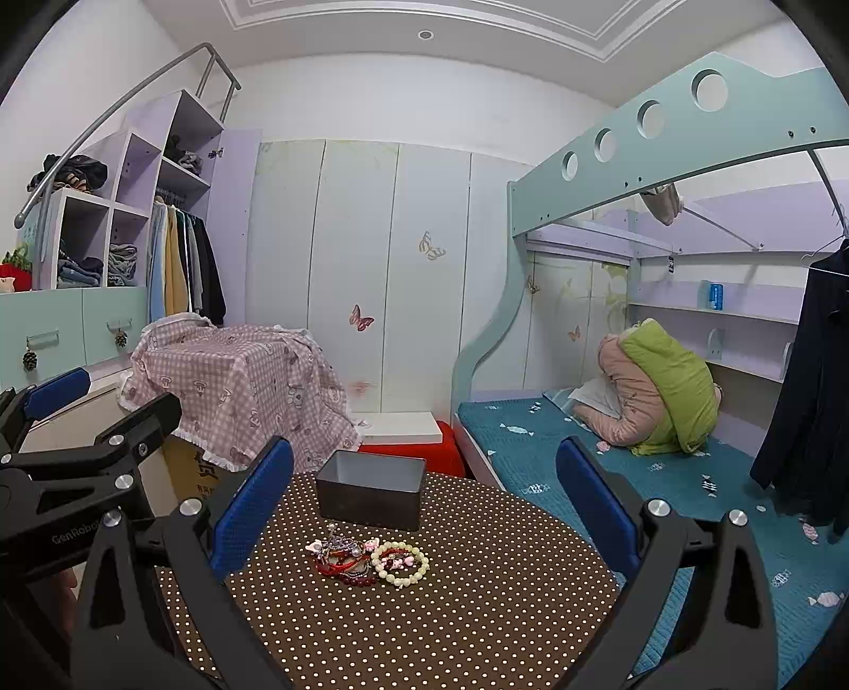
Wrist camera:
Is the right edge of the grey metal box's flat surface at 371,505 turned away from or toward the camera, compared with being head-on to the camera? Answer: Toward the camera.
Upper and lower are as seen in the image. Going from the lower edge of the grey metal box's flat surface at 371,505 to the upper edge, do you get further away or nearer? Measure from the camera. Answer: Nearer.
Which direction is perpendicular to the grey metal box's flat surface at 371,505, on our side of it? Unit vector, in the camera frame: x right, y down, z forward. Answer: x=-0.10, y=0.13, z=-0.99
